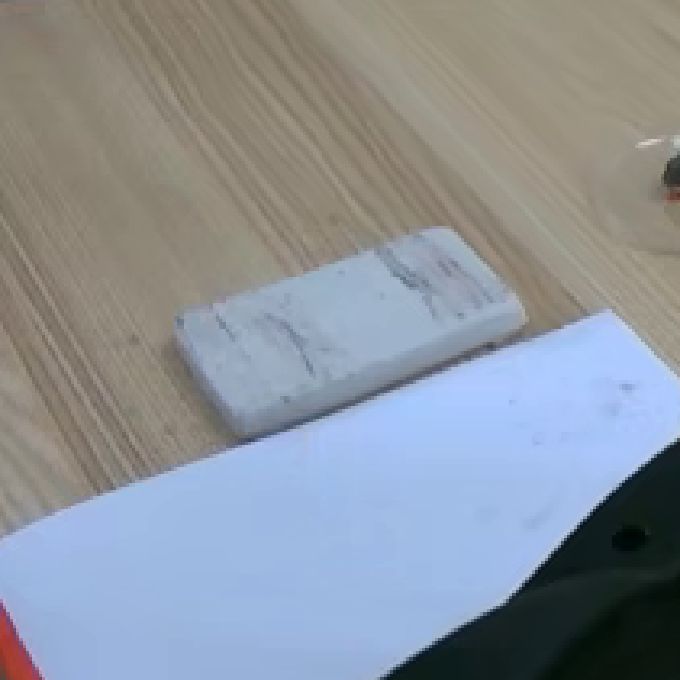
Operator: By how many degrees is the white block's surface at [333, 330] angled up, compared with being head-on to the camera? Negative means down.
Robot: 50
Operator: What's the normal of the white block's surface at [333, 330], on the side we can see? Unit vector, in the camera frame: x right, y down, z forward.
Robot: (-0.21, -0.74, -0.64)
